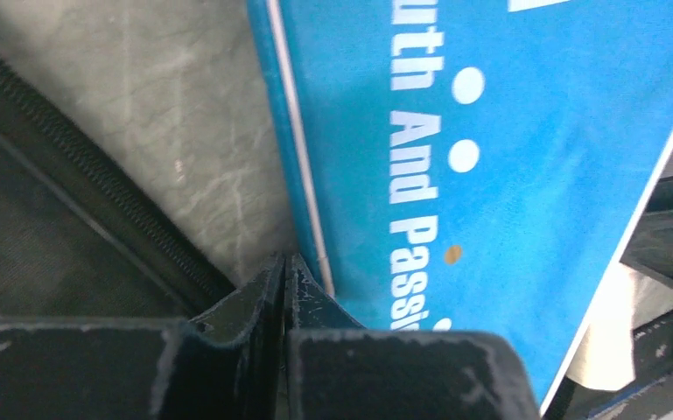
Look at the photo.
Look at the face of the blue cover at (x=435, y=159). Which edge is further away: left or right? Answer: the right edge
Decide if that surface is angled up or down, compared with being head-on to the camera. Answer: down
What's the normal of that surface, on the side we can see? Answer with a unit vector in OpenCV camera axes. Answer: [0.29, 0.31, -0.91]
